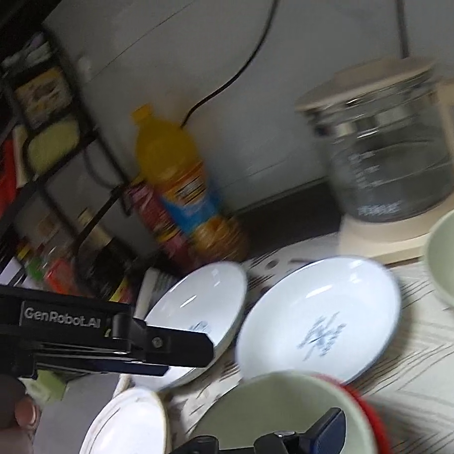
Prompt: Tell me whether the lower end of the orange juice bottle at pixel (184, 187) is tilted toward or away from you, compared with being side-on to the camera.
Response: away

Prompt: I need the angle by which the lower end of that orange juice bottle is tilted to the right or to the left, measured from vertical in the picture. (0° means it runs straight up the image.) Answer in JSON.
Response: {"direction": "right", "degrees": 31}

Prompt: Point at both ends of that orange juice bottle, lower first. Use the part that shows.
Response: (234, 266) and (139, 107)

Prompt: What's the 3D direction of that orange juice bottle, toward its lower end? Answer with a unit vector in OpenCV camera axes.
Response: (0.53, 0.80, 0.28)

